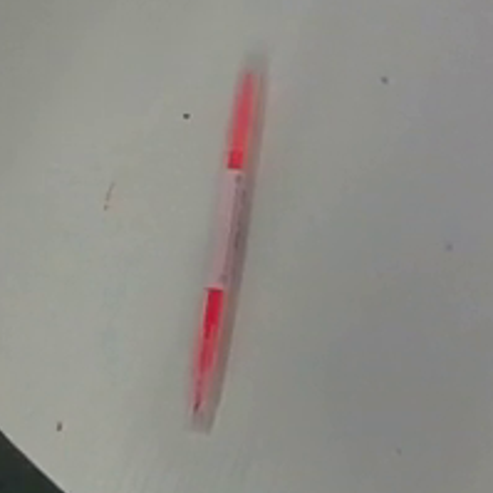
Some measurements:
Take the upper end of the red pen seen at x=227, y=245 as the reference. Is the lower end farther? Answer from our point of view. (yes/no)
no
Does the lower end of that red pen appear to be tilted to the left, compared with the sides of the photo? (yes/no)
yes
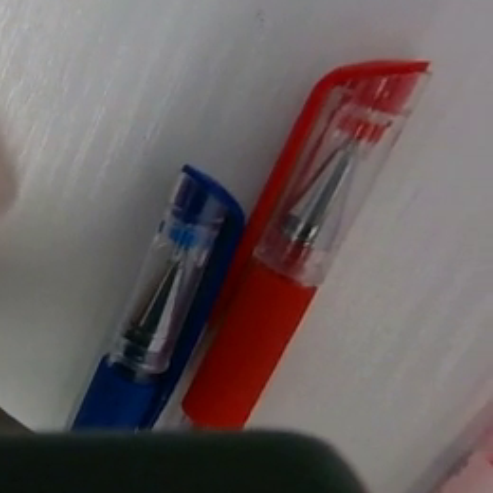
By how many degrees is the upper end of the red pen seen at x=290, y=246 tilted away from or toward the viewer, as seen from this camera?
10 degrees toward the viewer
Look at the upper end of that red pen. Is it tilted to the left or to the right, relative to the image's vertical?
to the right
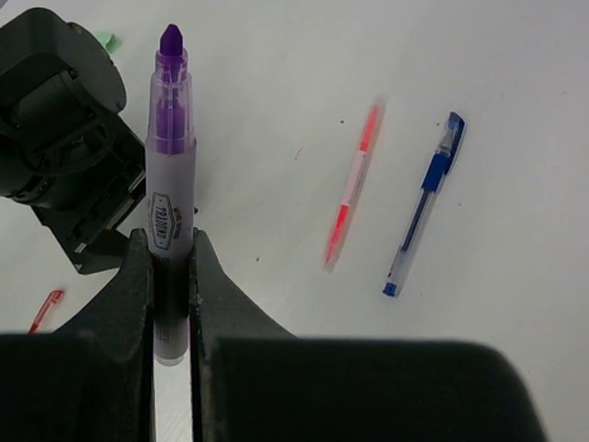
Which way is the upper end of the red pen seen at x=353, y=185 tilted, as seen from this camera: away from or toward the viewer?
away from the viewer
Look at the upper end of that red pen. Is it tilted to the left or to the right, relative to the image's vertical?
to the right
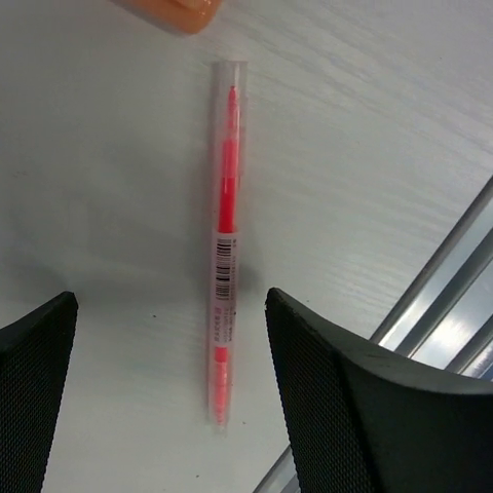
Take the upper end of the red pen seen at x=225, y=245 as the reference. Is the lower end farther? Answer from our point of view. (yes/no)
yes
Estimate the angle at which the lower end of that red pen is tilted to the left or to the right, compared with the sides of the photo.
2 degrees to the left
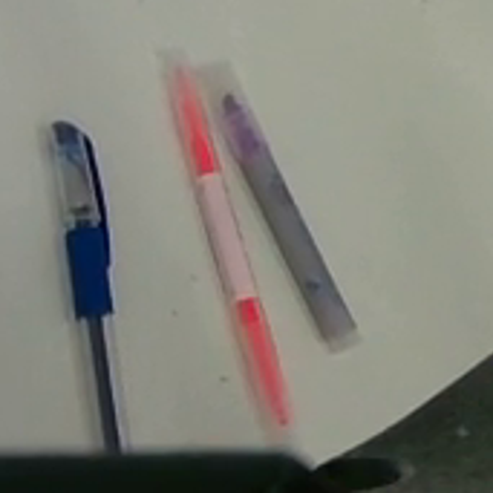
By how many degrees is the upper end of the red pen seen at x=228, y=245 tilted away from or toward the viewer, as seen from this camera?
18 degrees away from the viewer
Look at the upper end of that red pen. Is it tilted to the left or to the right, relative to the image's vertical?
to the left
